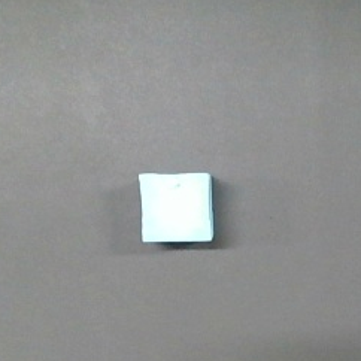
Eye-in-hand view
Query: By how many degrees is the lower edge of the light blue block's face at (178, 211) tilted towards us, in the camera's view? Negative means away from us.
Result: -5
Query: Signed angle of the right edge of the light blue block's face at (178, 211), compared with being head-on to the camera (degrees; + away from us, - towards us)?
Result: -6
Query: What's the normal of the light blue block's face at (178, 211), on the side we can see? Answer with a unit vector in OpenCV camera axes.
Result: x=-0.10, y=0.04, z=-0.99
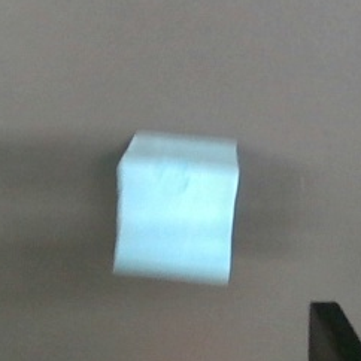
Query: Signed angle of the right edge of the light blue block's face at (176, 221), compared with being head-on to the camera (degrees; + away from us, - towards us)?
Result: -3
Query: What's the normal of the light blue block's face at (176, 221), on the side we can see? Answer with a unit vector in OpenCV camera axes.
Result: x=-0.05, y=0.22, z=-0.98
